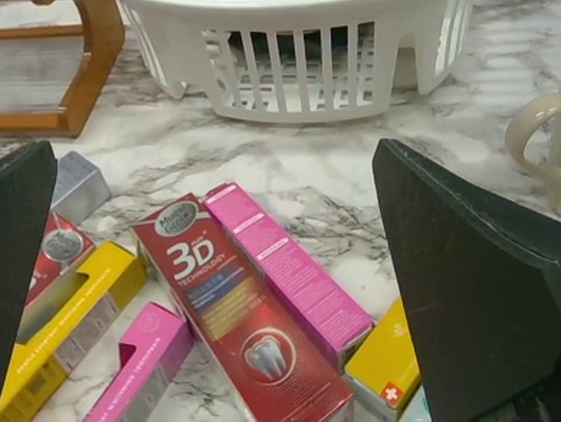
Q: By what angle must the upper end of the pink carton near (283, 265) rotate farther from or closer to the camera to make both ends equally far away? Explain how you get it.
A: Ends: upper (214, 187); lower (359, 352)
Axis, lower to upper (right, down, forward): [-0.59, -0.61, 0.53]
Result: turn it closer to the camera by 29°
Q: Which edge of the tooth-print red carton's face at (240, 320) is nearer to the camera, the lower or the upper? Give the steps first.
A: Normal (right, down, forward): [-0.09, -0.63, -0.77]
Result: lower
